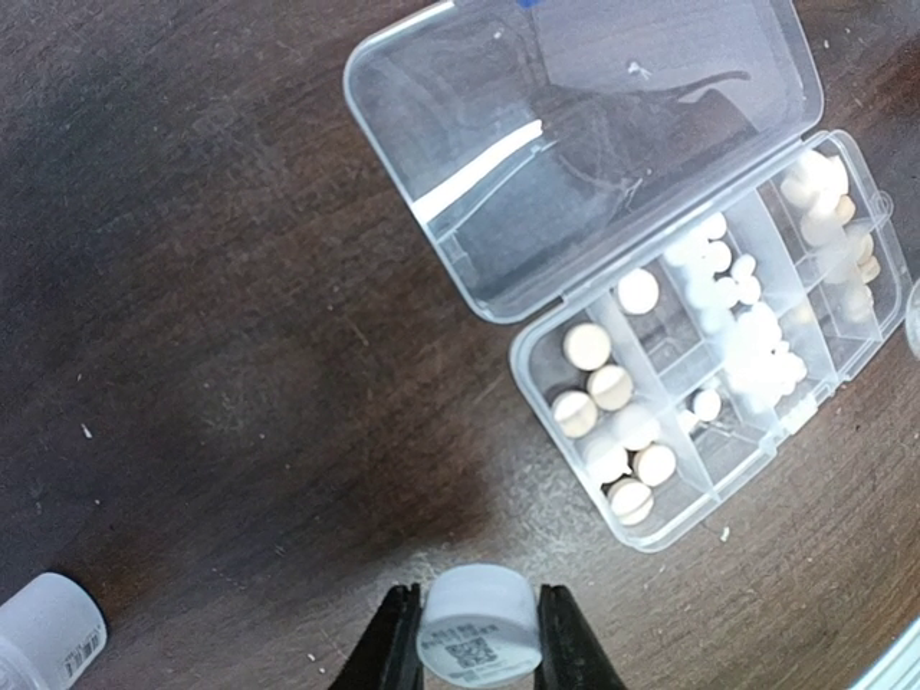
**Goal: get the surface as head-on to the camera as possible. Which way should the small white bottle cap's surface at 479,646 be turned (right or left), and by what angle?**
turn it right by 8 degrees

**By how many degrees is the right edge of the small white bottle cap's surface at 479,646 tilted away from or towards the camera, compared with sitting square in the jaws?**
towards by 5 degrees

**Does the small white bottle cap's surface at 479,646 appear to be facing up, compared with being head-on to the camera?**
no

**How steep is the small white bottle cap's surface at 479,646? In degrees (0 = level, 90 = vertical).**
18 degrees

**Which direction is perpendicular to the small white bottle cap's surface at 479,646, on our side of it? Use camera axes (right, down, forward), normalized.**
x=-0.12, y=0.30, z=-0.95

